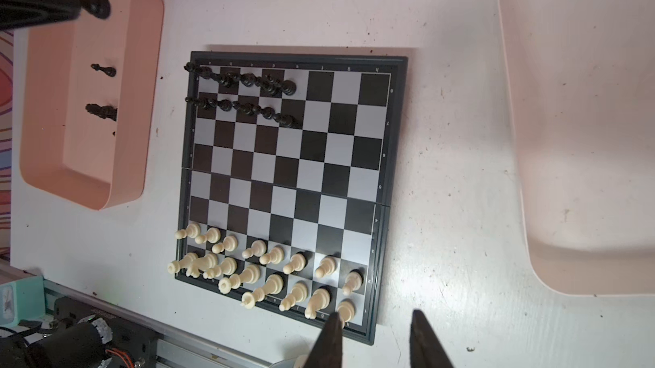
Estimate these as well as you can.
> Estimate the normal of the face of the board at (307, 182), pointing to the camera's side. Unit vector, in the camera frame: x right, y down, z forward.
x=-0.44, y=0.06, z=-0.89
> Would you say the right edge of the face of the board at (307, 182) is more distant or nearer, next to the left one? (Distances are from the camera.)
nearer
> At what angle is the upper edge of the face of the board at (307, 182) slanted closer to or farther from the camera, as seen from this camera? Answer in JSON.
{"direction": "closer", "degrees": 4}
